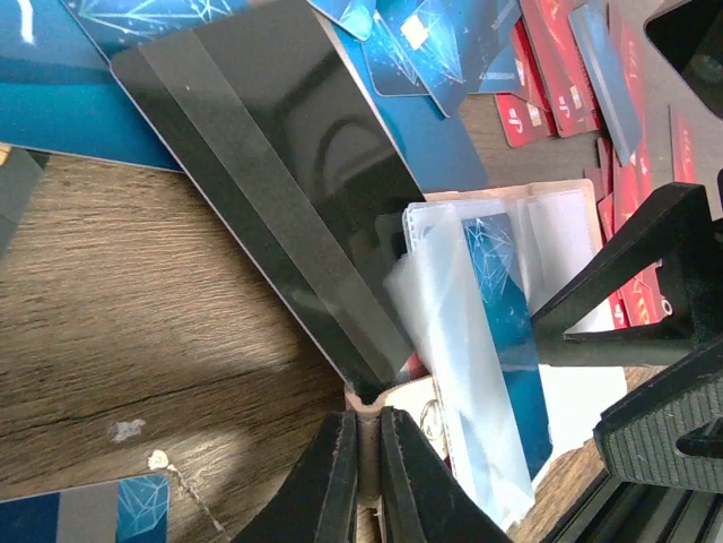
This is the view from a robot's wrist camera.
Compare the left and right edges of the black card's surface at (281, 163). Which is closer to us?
Left.
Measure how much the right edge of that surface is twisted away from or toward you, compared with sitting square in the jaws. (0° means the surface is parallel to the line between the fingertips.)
Away by 38°.
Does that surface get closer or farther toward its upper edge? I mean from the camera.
Farther.
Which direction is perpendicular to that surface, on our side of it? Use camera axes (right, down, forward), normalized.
[0.60, -0.11, -0.79]
